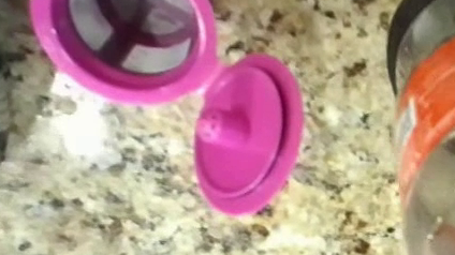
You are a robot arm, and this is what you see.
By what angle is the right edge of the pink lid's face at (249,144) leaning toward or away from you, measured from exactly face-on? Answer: 53° toward me
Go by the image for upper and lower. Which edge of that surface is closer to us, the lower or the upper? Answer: the lower edge
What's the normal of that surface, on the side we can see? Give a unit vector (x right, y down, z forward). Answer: [-0.79, -0.24, -0.56]
